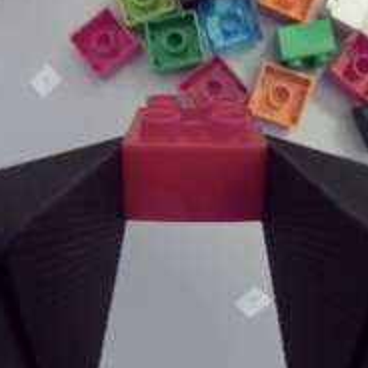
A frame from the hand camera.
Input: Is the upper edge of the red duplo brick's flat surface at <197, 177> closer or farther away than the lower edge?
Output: closer
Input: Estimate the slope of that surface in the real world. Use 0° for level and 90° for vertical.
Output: 20 deg
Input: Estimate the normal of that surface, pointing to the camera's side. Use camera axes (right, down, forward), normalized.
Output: (-0.02, 0.44, -0.90)
